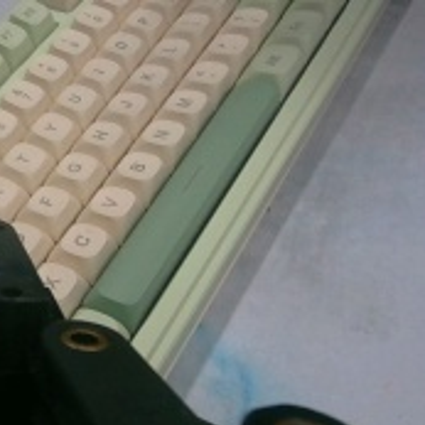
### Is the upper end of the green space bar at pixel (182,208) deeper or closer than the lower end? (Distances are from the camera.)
deeper

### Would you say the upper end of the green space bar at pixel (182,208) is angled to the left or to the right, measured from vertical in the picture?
right

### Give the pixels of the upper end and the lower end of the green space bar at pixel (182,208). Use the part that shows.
(268,76) and (108,320)

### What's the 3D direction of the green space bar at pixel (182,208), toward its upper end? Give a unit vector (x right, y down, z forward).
x=0.36, y=-0.66, z=0.66

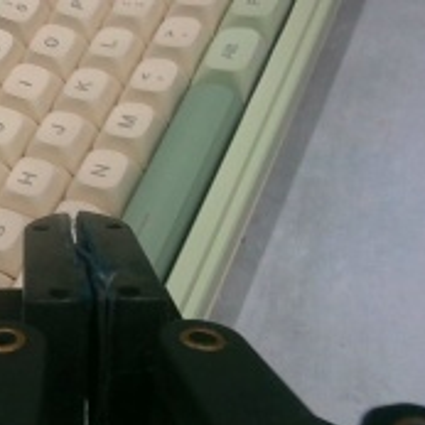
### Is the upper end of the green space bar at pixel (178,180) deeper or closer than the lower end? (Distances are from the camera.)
deeper

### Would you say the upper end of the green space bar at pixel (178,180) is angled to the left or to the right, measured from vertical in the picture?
right

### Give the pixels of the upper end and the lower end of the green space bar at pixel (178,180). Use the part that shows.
(220,84) and (140,267)

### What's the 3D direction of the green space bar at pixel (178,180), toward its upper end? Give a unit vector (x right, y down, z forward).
x=0.29, y=-0.79, z=0.54

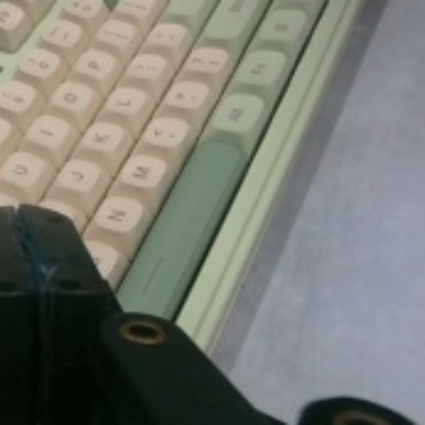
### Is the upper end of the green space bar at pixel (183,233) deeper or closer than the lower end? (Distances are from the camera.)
deeper

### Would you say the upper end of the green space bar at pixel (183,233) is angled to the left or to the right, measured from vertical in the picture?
right

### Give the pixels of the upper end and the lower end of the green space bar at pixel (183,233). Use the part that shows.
(227,143) and (141,316)

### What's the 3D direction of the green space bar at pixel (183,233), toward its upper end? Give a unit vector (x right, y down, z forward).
x=0.31, y=-0.72, z=0.62

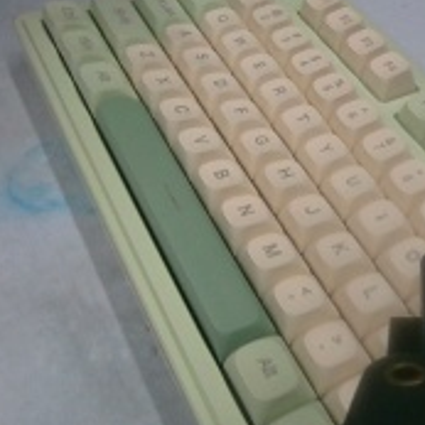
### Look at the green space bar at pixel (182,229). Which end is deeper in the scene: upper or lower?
upper

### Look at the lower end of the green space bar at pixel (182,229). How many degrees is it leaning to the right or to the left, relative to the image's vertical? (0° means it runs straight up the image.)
28 deg right

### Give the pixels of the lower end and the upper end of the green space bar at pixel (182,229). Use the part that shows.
(246,347) and (112,96)

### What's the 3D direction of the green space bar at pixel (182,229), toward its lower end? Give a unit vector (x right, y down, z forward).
x=0.35, y=0.66, z=-0.67

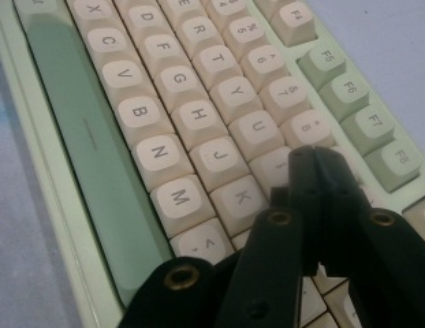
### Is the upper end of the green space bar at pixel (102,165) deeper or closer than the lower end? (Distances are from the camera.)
deeper

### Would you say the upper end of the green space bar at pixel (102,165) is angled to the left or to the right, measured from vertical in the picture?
left

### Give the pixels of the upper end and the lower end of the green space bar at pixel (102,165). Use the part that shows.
(45,17) and (151,291)

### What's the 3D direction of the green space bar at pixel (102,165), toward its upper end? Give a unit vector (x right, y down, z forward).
x=-0.41, y=-0.82, z=0.39

